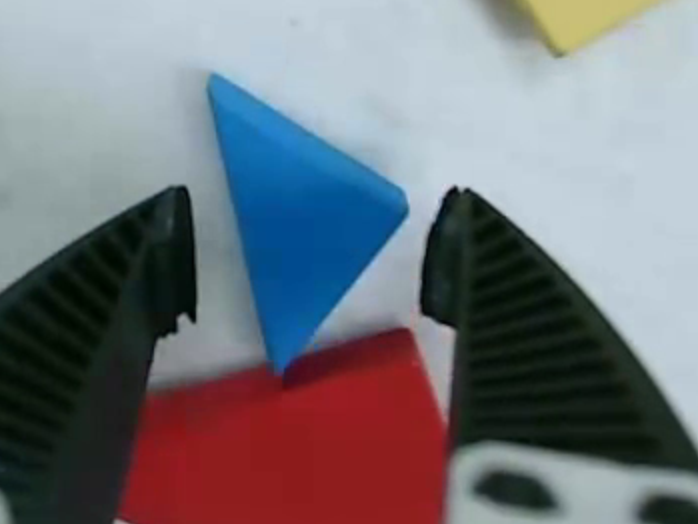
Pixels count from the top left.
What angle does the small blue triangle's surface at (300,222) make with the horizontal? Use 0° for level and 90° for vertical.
2 degrees
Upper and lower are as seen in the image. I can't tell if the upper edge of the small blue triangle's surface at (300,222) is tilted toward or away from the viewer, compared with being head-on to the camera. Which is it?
Toward
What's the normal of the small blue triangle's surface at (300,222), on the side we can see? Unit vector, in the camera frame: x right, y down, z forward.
x=0.03, y=0.45, z=-0.89
